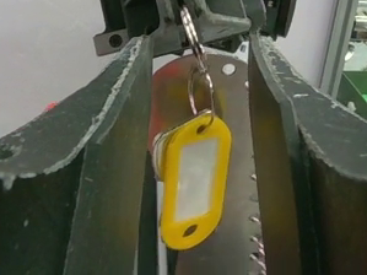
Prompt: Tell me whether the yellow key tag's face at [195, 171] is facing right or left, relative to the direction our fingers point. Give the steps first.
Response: Normal (right, down, forward): [0.23, 0.50, -0.84]
Fingers: [0.02, -0.92, 0.39]
Result: Right

